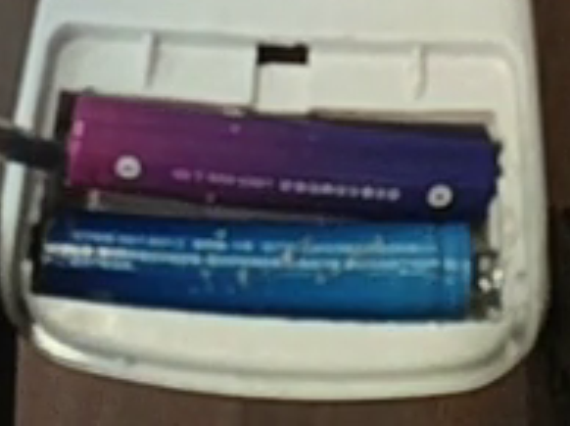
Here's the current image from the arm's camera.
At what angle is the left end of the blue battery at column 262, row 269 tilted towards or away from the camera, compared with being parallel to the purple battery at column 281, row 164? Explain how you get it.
Ends: left column 39, row 249; right column 486, row 273
Axis, right to left (right, down, forward): (-1.00, -0.05, 0.00)
Other ends: left column 67, row 140; right column 496, row 176
Other axis, right to left: (-1.00, -0.09, 0.01)
Result: Towards by 1 degree
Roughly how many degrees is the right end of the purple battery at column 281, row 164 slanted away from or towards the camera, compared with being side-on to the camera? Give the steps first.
Ends: right column 496, row 176; left column 67, row 140
Axis, left to right (right, down, forward): (1.00, 0.09, -0.01)
Result: Towards by 1 degree
